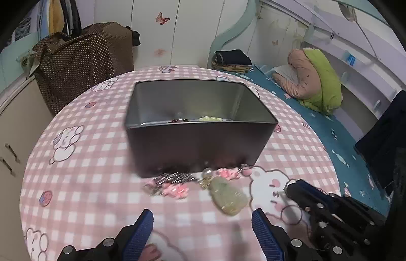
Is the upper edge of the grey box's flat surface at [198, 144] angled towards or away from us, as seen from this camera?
towards us
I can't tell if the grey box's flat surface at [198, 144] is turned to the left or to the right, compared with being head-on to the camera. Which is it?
to the right
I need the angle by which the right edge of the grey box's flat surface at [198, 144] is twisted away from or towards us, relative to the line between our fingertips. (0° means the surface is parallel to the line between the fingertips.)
away from us by 13°
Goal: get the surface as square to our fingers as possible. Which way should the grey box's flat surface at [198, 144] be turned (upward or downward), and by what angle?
turn it upward by 39°
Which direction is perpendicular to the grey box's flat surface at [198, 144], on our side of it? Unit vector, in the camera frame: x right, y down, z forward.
x=0.22, y=0.63, z=-0.74
